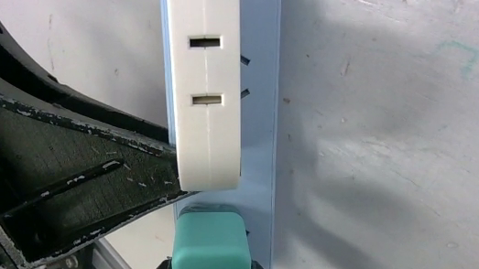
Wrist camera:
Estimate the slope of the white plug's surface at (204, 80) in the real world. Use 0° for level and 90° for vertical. 47 degrees
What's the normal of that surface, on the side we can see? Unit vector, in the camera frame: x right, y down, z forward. [0.13, 0.10, -0.99]
